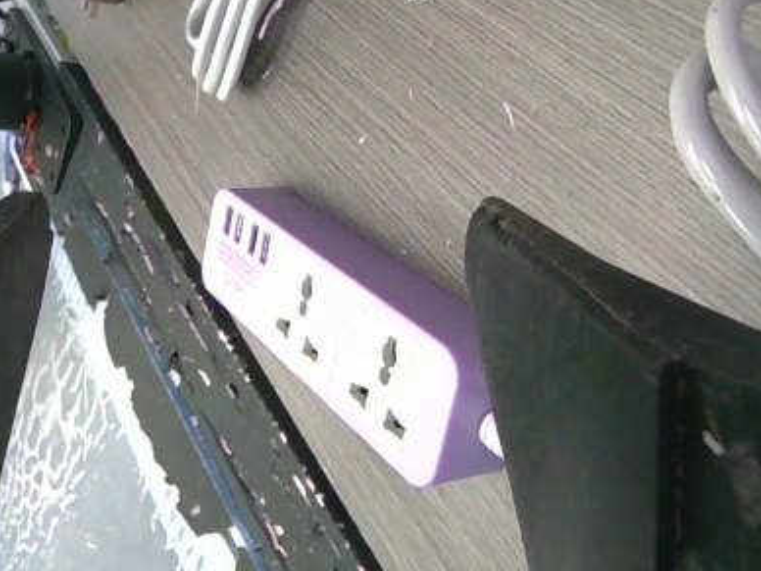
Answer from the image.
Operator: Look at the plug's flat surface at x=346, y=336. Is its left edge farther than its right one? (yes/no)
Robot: Yes.
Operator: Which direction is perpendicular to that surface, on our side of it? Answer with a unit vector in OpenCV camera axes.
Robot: (-0.76, 0.05, -0.65)
